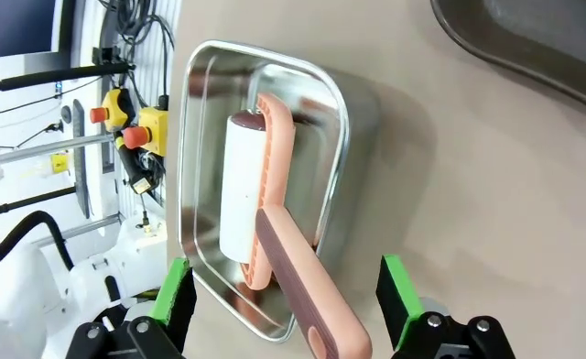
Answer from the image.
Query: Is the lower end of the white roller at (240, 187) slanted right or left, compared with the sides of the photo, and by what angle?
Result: 4 degrees left.
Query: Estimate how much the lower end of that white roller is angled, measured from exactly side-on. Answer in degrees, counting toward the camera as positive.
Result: -26
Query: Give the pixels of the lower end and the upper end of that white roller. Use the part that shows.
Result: (235, 262) and (246, 111)
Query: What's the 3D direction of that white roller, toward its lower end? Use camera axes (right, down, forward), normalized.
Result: [-0.13, 0.92, 0.38]
